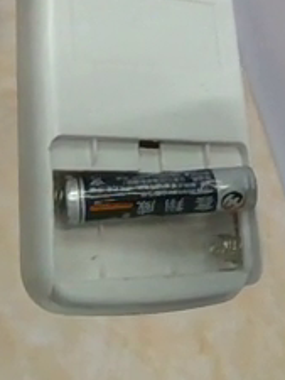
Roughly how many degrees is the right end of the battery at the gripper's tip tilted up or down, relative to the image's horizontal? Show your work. Ends: right (x=256, y=190); left (x=56, y=199)
Result: Up by 3 deg
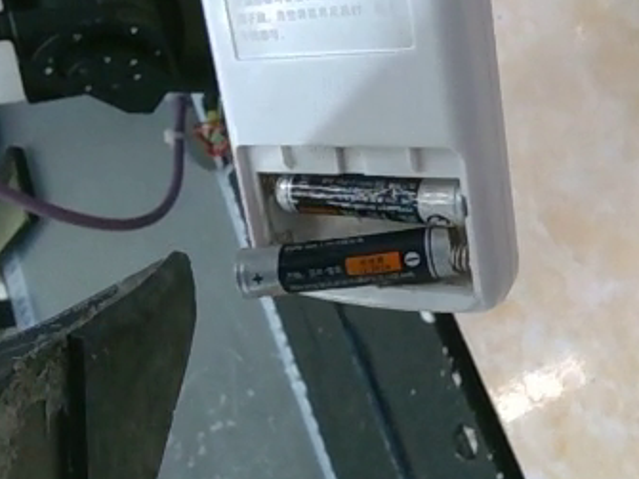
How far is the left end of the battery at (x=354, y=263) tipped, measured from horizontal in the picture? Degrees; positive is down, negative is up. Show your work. Ends: left (x=236, y=276); right (x=468, y=249)
Result: 7
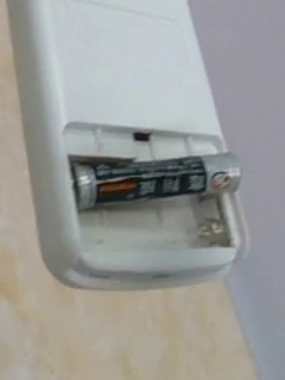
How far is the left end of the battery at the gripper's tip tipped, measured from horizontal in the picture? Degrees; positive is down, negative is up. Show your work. Ends: left (x=74, y=188); right (x=240, y=172)
Result: 5
